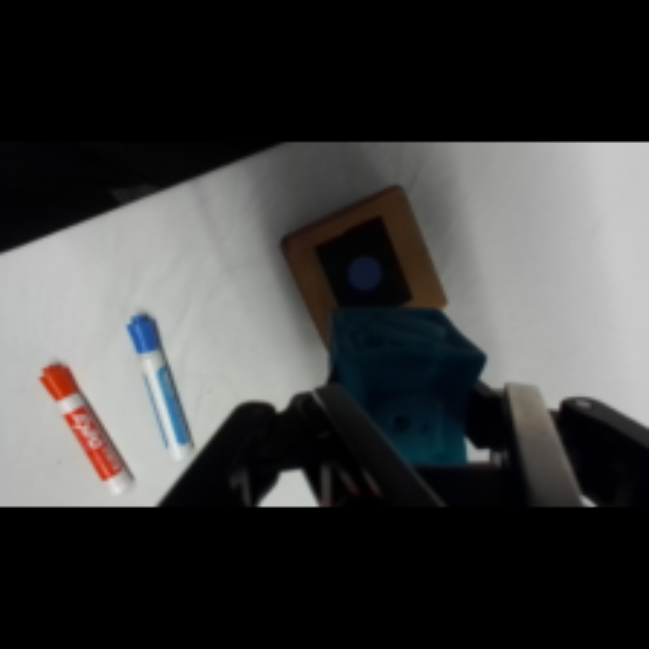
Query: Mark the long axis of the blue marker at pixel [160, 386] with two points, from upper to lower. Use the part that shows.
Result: [138, 314] and [183, 458]
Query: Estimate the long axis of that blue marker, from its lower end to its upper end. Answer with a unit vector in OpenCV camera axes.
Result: [-0.21, -0.97, -0.16]
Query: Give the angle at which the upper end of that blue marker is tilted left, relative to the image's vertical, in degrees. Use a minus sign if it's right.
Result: 17
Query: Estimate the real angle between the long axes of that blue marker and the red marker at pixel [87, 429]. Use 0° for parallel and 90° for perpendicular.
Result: 13 degrees
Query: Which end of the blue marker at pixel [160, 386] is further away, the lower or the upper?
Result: the lower end
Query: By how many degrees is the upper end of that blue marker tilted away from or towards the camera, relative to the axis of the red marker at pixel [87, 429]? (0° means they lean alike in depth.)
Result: 8 degrees towards the camera
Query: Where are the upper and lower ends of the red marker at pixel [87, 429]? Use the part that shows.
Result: [48, 366] and [124, 490]
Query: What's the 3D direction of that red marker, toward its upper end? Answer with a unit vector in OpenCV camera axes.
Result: [-0.43, -0.90, -0.12]
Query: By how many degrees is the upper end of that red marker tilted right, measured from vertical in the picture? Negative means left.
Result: -31
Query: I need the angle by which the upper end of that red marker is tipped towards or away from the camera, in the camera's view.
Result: 5 degrees towards the camera
